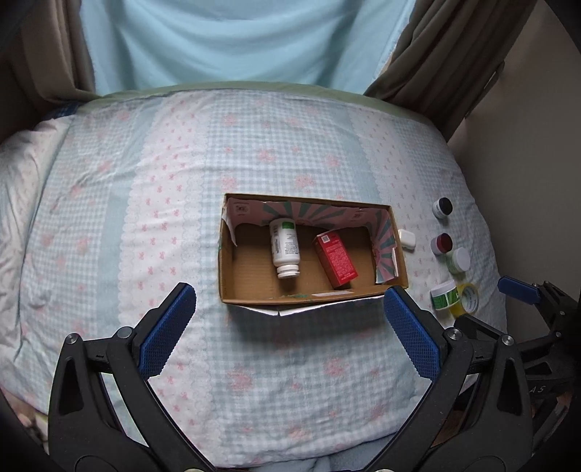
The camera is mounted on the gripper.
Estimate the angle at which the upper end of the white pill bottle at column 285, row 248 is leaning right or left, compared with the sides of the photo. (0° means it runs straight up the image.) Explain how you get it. Ends: upper column 282, row 218; lower column 289, row 278
Result: 7° left
